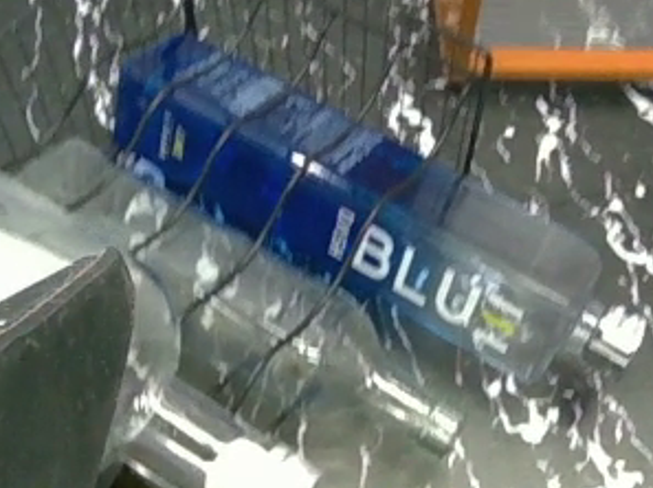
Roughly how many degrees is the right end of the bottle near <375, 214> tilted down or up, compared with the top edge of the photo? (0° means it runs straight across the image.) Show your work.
Ends: right <629, 360>; left <121, 67>
Result: down by 30°
